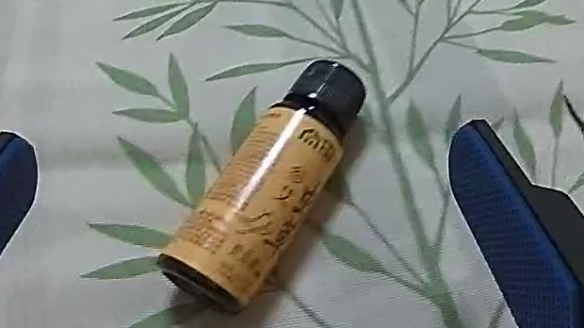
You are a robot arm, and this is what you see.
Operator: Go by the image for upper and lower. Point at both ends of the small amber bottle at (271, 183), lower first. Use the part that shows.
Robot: (195, 299) and (342, 64)
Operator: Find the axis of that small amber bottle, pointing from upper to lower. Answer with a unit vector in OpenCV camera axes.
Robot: [-0.46, 0.78, -0.41]
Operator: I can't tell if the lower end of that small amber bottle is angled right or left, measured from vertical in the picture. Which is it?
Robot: left
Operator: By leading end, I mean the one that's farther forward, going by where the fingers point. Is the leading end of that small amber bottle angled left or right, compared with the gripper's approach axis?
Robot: right
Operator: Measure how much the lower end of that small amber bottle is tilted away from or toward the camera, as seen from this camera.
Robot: toward by 23 degrees
